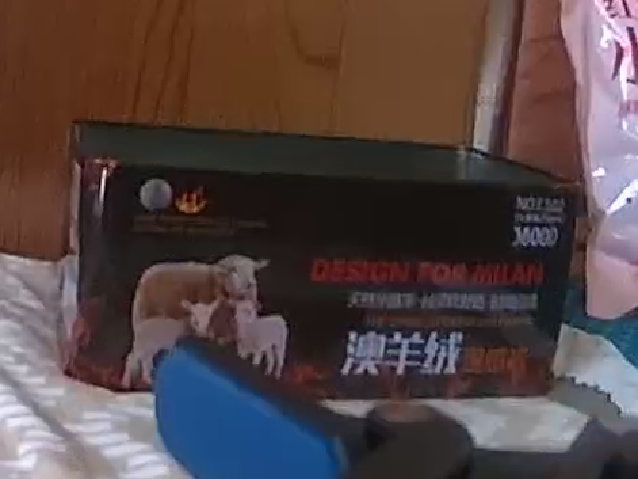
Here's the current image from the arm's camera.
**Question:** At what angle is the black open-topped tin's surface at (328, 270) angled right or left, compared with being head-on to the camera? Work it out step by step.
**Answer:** Normal (right, down, forward): [0.30, 0.21, -0.93]
Result: Right by 19 deg

